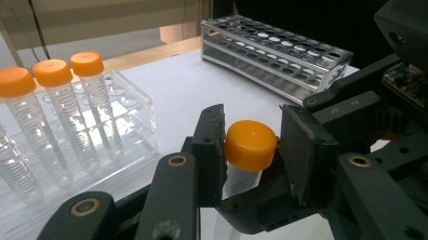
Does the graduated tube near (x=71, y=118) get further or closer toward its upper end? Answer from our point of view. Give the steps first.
Ends: upper (x=46, y=60); lower (x=94, y=171)
Axis, lower to upper (right, down, forward): (0.05, -0.77, -0.64)
Result: Closer.

